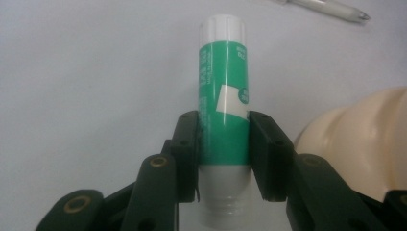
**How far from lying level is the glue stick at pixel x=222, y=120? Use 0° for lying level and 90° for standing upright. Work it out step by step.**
Ends: upper x=220, y=14; lower x=225, y=228
Axis, lower to upper (right, down, forward): [-0.01, -0.99, 0.14]
Up: [0.21, -0.28, -0.94]
Result: 8 degrees

